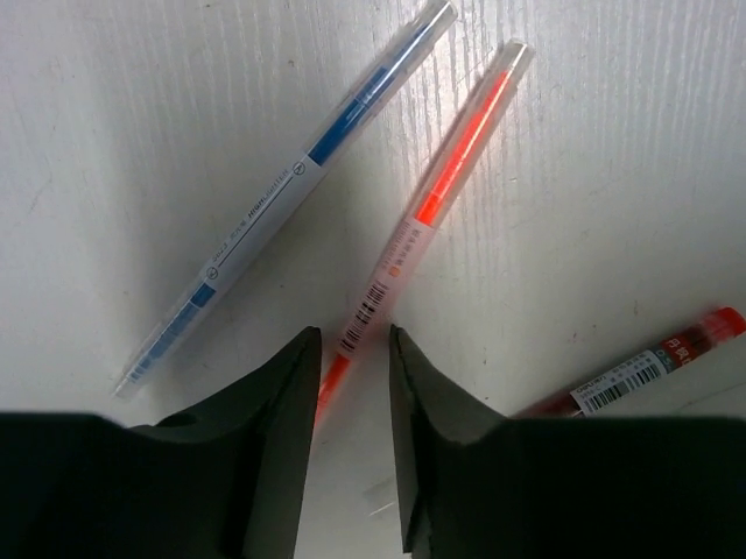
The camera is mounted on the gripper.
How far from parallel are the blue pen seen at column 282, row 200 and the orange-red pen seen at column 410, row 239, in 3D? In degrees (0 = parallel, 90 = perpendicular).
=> 14 degrees
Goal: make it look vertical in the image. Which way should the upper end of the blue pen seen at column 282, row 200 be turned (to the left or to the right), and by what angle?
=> turn it left by 40 degrees
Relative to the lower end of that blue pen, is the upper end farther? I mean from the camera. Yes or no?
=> no
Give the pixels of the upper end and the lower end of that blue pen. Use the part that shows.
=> column 449, row 2 and column 119, row 396
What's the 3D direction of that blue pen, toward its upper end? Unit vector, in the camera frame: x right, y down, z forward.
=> [0.67, -0.71, -0.21]
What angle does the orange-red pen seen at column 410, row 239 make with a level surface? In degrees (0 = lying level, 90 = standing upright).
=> 0 degrees
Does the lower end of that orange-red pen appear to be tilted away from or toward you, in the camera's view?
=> away
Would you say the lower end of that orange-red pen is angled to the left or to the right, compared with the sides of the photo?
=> left
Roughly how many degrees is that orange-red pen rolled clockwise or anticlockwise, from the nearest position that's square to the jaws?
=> clockwise by 32 degrees
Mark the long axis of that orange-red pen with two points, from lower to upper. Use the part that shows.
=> column 309, row 416 and column 524, row 43
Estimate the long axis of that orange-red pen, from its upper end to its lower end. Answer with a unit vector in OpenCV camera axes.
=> [-0.47, 0.84, 0.26]
